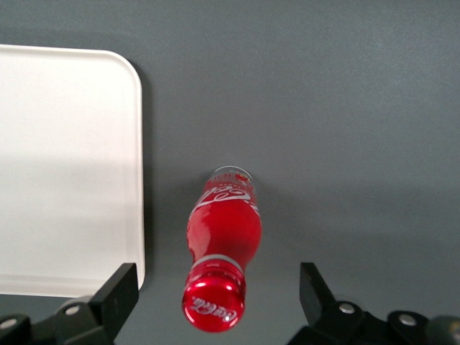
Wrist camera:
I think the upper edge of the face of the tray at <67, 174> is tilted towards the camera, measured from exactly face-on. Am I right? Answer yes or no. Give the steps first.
Normal (right, down, forward): [-0.01, 0.19, -0.98]
Result: Yes
